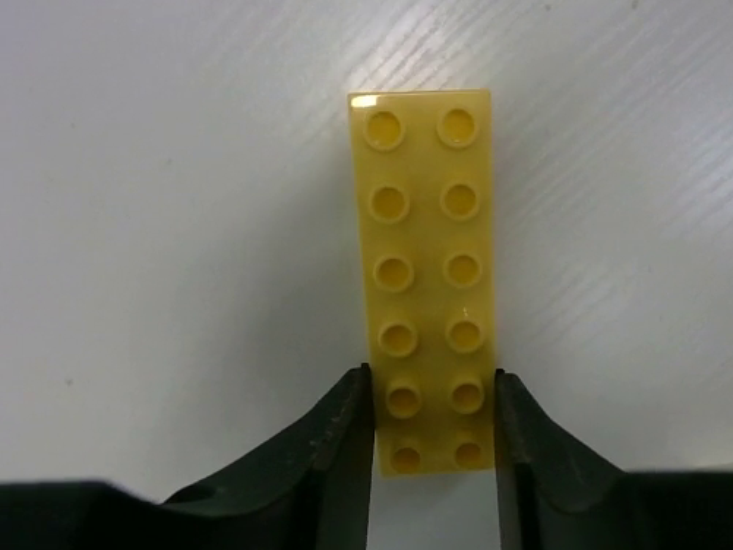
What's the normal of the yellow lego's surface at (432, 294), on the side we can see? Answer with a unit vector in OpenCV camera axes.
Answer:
x=-0.07, y=0.22, z=-0.97
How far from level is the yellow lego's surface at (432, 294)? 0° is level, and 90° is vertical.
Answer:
1°.
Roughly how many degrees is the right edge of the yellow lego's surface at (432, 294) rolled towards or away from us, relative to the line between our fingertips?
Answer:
Away from us by 5°.
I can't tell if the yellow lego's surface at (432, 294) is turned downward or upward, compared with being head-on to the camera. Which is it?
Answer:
Downward.
